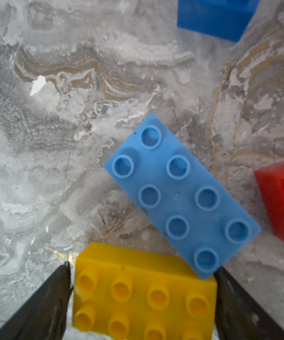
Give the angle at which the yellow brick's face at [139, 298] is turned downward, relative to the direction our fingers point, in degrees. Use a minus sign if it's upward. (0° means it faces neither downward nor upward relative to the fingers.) -28
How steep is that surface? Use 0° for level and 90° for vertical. 3°.
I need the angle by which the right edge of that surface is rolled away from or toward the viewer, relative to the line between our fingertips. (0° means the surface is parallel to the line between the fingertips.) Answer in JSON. {"direction": "toward", "degrees": 8}
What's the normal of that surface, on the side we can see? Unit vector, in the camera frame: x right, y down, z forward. [-0.14, -0.01, -0.99]
